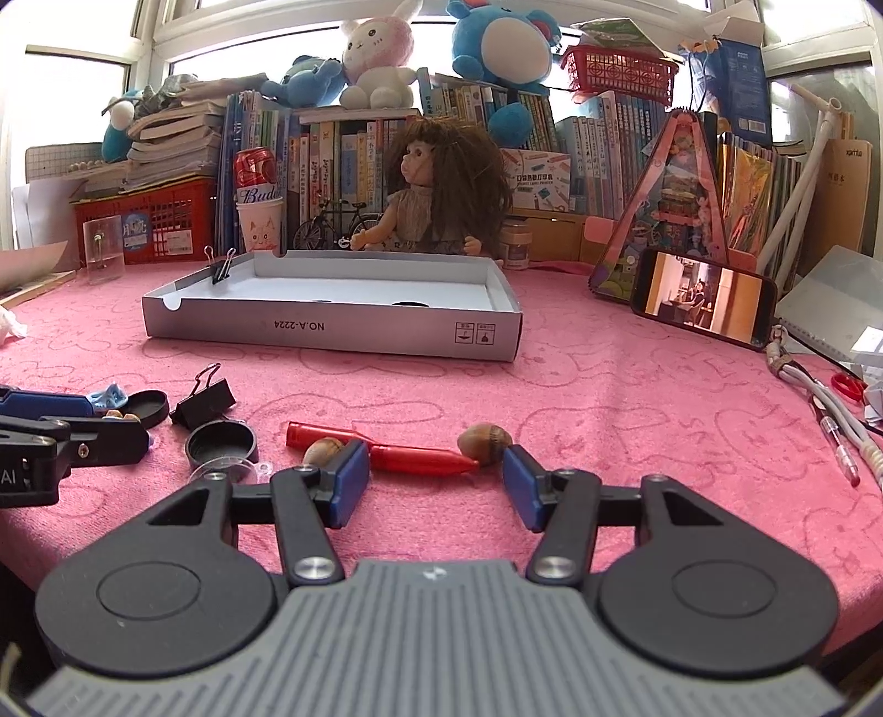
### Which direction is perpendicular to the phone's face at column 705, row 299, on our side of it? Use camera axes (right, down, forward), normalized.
x=-0.56, y=-0.05, z=-0.83

